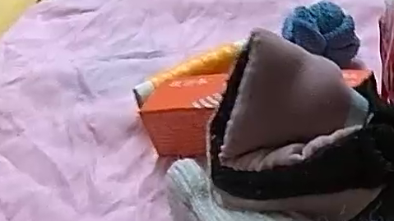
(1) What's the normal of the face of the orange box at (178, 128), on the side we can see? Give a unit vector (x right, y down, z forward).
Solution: [-0.46, 0.54, -0.70]
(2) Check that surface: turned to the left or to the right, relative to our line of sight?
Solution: Left
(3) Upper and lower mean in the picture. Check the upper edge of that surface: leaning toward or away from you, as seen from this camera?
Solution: Toward
